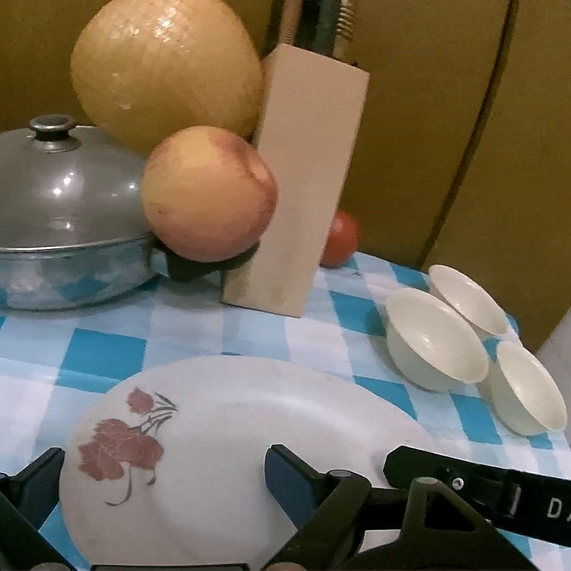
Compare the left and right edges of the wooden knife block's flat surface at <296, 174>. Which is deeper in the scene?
The right edge
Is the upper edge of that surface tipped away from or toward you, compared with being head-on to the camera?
Toward me
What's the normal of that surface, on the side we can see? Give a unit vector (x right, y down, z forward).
[0.19, 0.41, -0.89]
